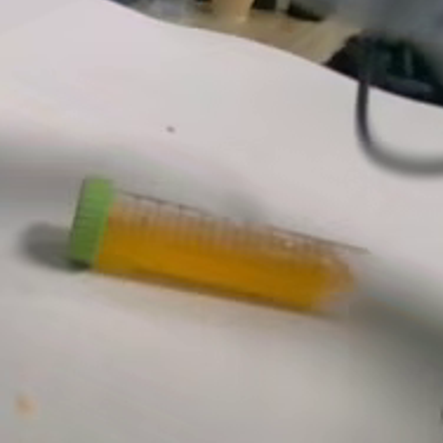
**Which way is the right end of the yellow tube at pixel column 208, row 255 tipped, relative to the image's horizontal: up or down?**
Down.

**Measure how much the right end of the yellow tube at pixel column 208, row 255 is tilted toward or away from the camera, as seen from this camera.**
10° away from the camera.

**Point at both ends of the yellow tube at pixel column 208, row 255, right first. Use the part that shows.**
column 351, row 288 and column 70, row 222

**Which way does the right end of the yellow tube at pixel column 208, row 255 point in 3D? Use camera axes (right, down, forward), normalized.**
[0.96, 0.24, 0.17]

